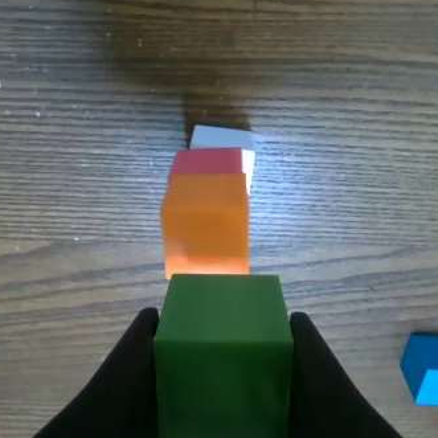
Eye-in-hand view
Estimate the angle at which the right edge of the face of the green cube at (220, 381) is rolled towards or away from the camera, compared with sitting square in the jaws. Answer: 0°
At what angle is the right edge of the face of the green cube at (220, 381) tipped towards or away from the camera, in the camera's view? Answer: Towards by 1°
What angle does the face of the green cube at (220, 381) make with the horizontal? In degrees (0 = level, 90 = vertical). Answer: 14°
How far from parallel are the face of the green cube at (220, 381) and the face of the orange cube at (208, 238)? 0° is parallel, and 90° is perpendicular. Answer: 9°
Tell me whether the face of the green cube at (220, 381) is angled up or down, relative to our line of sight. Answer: Down
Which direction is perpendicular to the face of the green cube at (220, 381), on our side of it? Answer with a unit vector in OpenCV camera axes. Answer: (-0.01, 0.24, -0.97)
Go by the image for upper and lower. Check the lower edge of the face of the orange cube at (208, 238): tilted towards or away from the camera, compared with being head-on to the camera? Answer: Away
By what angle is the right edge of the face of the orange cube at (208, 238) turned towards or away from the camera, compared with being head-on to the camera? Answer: Towards by 6°
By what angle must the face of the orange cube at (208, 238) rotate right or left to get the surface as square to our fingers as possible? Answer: Turn it right by 3°
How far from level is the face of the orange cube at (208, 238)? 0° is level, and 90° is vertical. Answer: 6°
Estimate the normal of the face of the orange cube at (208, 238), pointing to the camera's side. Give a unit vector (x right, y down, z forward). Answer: (-0.07, 0.38, -0.92)
